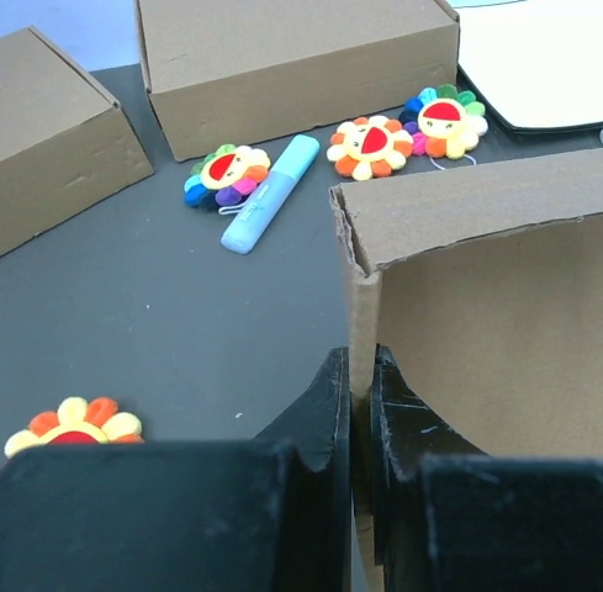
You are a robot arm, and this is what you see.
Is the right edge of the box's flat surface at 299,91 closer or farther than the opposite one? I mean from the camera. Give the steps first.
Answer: Normal (right, down, forward): (0.23, 0.69, -0.69)
Result: farther
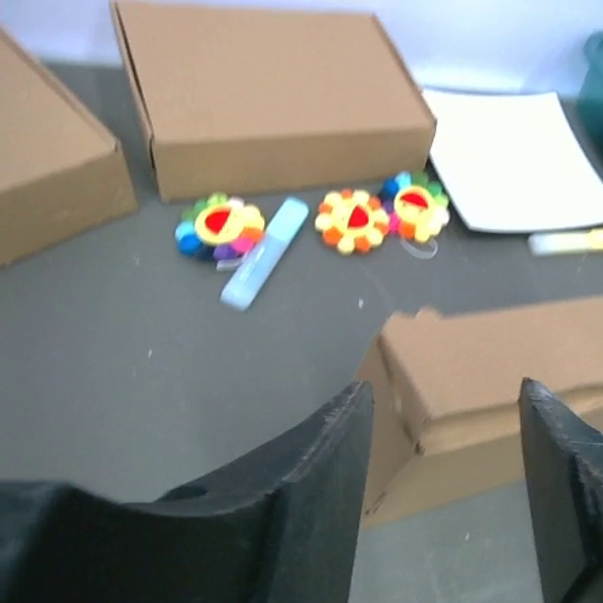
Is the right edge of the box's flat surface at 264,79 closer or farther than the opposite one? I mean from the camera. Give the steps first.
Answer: Normal (right, down, forward): (0.09, -0.53, -0.84)
Result: farther
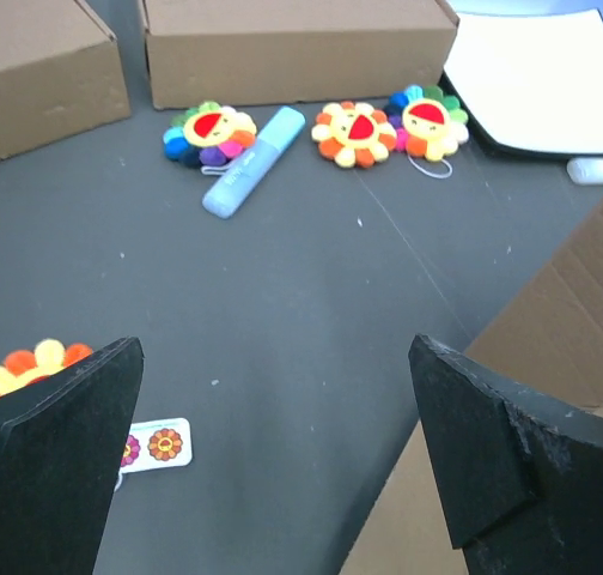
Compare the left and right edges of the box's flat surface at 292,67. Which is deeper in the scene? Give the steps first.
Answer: Normal (right, down, forward): (0.27, 0.76, -0.59)
Result: right
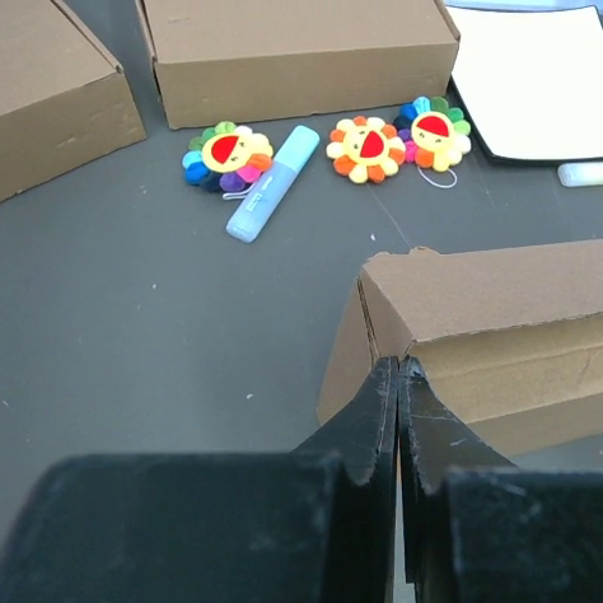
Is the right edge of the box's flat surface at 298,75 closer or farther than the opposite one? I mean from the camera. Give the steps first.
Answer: Normal (right, down, forward): (0.27, 0.81, -0.52)
Result: farther
